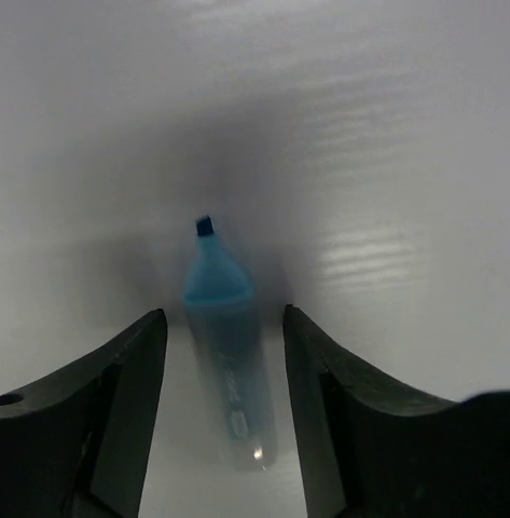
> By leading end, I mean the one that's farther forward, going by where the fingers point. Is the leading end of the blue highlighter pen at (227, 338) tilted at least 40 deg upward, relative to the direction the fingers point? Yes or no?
yes
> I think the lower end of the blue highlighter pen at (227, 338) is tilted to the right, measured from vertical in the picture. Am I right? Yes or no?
yes
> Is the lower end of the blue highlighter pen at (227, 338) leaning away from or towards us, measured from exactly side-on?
away
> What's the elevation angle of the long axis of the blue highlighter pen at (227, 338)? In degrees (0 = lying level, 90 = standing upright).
3 deg
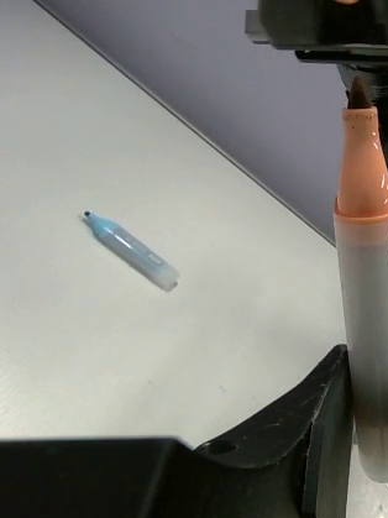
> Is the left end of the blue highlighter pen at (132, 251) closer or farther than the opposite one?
farther
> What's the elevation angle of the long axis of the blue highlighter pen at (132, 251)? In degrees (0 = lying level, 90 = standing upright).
0 deg
